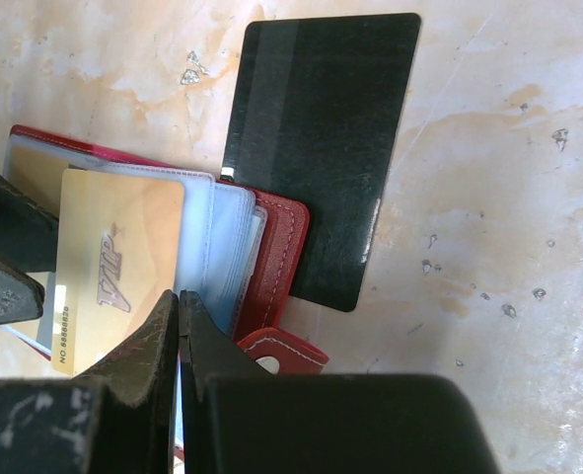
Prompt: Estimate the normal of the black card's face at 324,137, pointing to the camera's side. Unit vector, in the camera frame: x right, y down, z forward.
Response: x=-0.37, y=0.04, z=-0.93

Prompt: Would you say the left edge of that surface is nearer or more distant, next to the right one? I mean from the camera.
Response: More distant

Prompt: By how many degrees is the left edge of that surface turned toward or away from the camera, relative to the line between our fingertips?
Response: 35 degrees away from the camera

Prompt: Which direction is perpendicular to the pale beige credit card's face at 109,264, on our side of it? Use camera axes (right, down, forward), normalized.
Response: x=-0.23, y=0.10, z=-0.97

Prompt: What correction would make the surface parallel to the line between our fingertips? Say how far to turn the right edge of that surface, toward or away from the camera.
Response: Turn it 27 degrees away from the camera

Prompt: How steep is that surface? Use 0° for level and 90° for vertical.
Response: 9 degrees

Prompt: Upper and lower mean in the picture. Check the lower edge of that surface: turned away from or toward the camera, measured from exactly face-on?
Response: Away from the camera

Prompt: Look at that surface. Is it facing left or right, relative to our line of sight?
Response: Left

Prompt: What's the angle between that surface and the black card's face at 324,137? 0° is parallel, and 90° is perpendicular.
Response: 9 degrees

